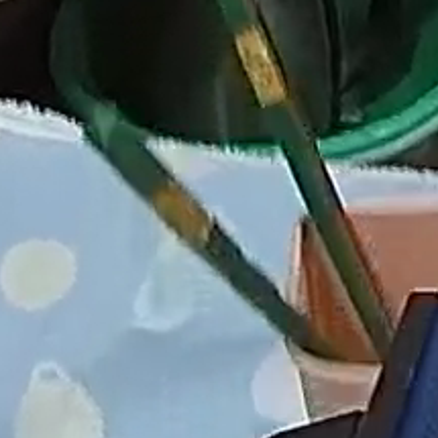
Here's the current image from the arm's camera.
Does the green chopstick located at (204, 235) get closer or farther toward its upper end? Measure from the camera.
Closer.
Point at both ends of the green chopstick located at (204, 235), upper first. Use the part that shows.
(83, 106) and (329, 360)
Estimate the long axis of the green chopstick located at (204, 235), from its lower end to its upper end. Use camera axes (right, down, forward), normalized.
(-0.44, -0.47, -0.76)
